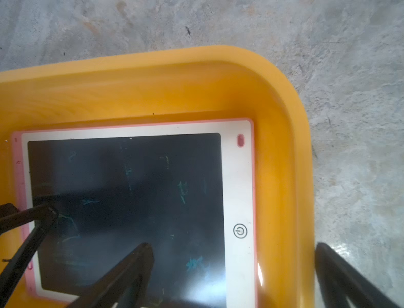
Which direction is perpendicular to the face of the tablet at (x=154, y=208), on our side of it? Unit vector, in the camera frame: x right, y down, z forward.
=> (-0.35, 0.07, -0.93)
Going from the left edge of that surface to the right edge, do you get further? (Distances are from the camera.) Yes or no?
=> No.
